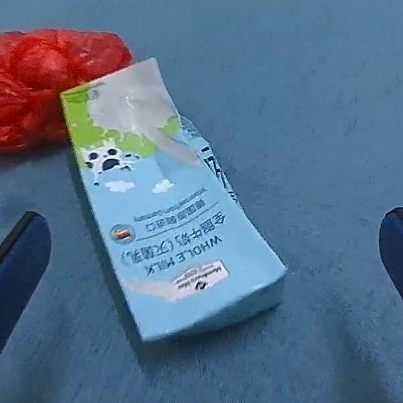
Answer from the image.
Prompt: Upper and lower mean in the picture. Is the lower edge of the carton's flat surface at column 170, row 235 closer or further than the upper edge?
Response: Closer

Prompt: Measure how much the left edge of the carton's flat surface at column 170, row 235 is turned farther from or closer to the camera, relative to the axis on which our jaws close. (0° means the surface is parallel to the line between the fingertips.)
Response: Farther from the camera by 7 degrees

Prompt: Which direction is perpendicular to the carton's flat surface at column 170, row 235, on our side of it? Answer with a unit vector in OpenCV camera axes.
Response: [-0.14, -0.56, -0.82]

